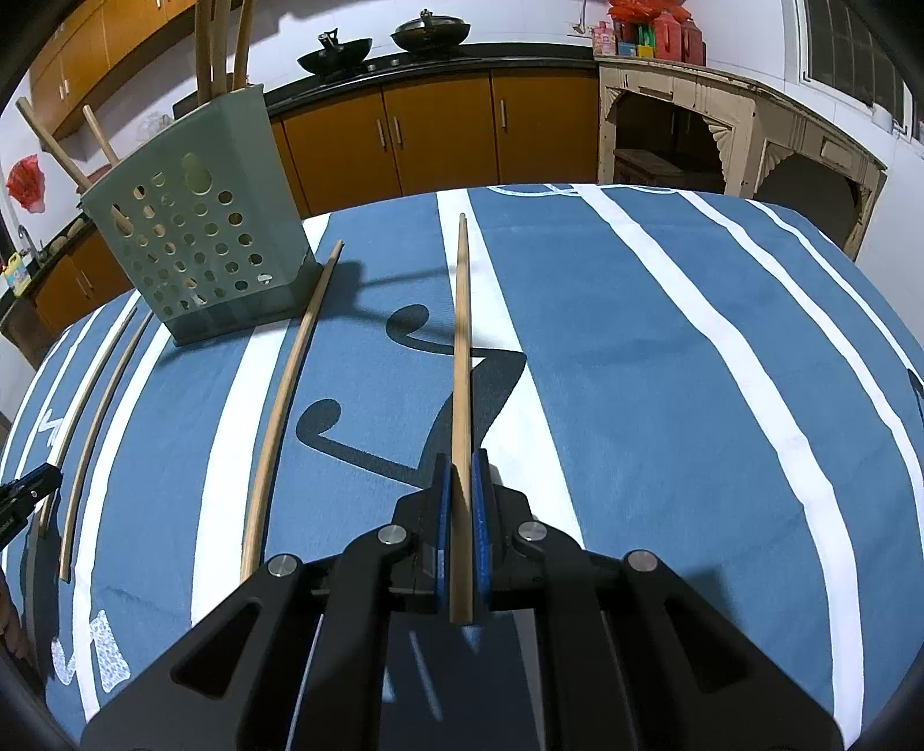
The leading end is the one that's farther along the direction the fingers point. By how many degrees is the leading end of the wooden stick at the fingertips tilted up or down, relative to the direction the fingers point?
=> 34 degrees up
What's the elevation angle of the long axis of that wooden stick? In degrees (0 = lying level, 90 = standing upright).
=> 1 degree
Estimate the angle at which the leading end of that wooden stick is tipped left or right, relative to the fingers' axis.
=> 0 degrees
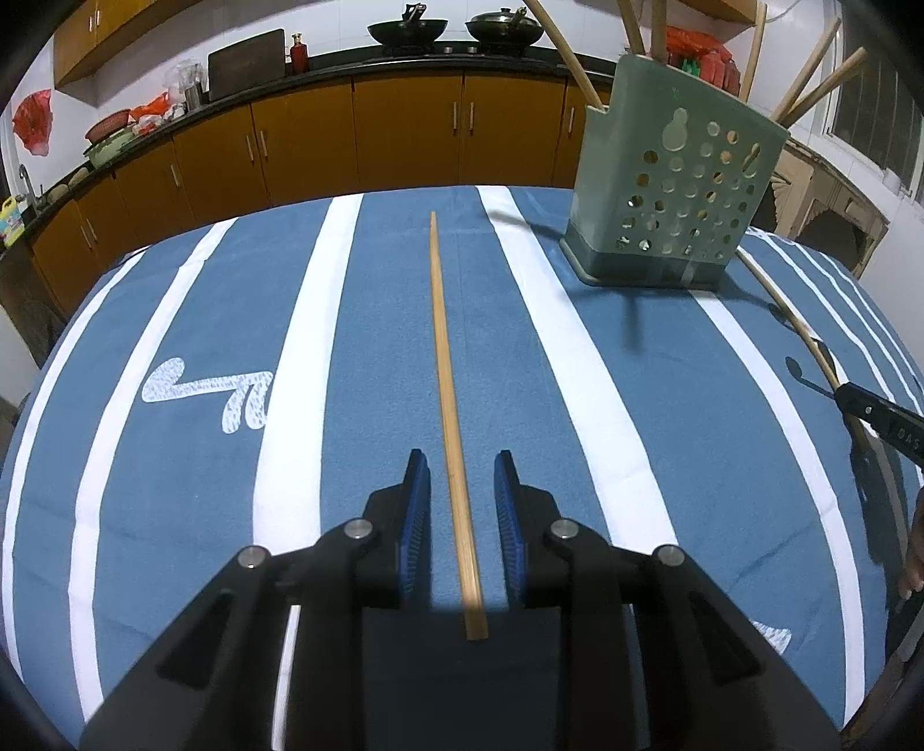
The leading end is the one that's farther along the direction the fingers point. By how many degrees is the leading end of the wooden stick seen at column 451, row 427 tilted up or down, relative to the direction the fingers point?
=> 36 degrees up
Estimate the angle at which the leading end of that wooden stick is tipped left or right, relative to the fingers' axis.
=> 7 degrees left
